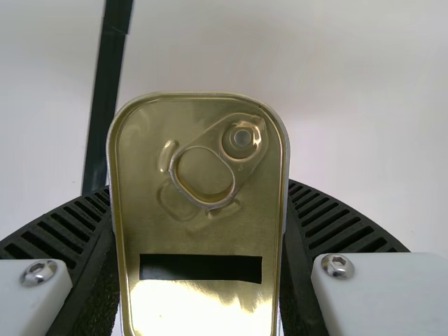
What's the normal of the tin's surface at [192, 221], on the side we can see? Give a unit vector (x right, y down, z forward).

(0.00, 0.15, -0.99)

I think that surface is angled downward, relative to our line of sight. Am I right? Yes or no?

Yes

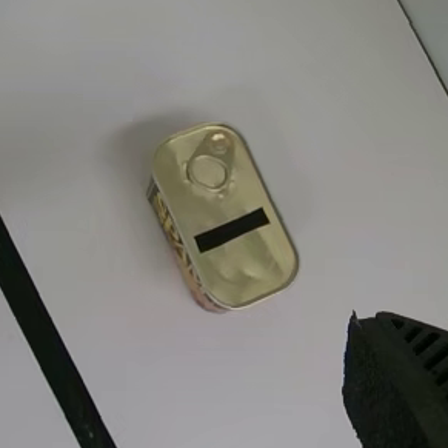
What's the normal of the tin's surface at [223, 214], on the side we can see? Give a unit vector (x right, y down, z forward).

(0.21, -0.22, -0.95)

